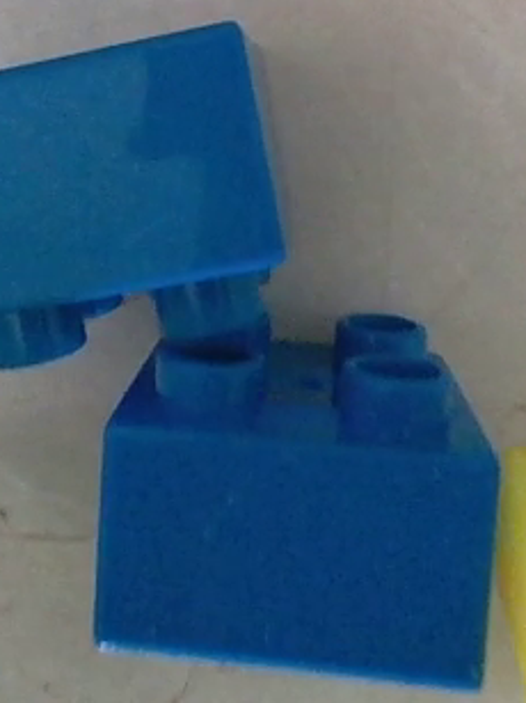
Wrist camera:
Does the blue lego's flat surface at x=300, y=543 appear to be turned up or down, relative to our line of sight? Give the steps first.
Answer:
Normal (right, down, forward): (-0.05, 0.23, -0.97)
Result: Down.
